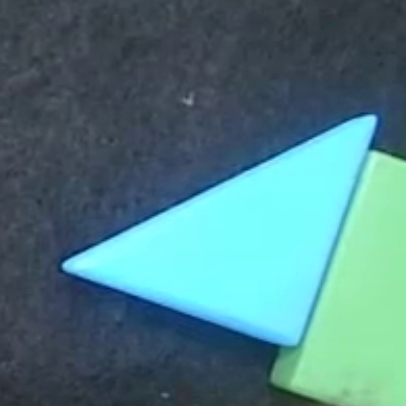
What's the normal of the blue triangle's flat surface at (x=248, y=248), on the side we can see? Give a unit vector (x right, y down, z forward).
(0.31, -0.04, -0.95)

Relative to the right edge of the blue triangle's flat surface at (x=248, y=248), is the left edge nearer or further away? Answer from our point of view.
nearer

